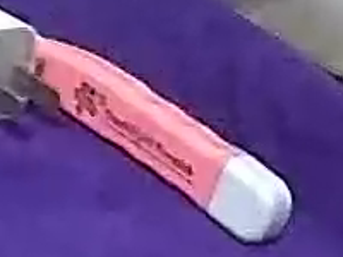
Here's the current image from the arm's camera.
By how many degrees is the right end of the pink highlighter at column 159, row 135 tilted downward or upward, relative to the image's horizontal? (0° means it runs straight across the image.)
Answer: downward by 35 deg
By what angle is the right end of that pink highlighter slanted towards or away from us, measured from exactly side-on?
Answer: towards us by 31 deg
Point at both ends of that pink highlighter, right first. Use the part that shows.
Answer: column 283, row 227 and column 29, row 51
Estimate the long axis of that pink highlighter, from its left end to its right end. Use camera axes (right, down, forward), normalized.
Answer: (0.72, 0.49, -0.49)
